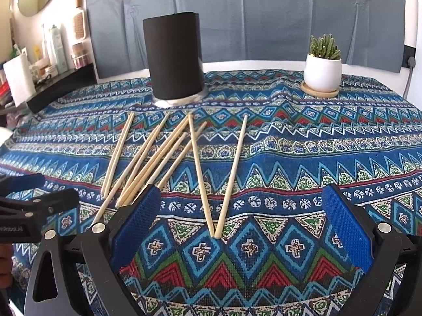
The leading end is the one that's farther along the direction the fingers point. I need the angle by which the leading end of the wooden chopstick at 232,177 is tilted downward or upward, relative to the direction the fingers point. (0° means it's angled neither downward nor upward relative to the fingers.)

Upward by 17 deg.

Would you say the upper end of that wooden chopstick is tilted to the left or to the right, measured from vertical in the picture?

To the right.

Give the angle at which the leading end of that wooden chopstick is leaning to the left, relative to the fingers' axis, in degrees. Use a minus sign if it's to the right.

-9

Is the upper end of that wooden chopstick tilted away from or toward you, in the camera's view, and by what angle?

Away from me by 49 deg.

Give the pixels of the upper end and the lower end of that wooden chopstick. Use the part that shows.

246,114 and 217,238

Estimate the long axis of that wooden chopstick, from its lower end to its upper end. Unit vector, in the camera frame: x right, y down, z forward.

x=0.25, y=-0.64, z=0.73

